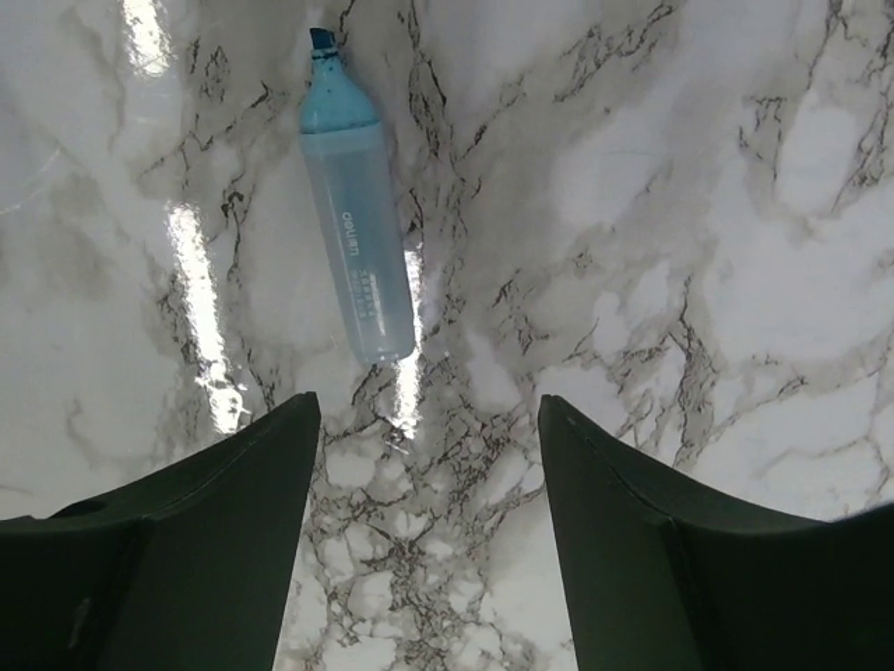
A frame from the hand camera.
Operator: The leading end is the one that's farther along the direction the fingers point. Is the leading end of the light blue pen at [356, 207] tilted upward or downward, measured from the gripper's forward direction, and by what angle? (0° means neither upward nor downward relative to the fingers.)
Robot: 73° upward
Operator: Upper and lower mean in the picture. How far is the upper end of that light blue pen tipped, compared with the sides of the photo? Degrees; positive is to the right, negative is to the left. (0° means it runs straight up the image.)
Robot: -11
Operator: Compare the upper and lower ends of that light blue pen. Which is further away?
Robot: The lower end
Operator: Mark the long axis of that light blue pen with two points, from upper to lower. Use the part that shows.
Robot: [321, 27] and [386, 362]
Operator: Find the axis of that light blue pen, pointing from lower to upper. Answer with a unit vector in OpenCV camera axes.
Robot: [-0.10, -0.84, -0.54]
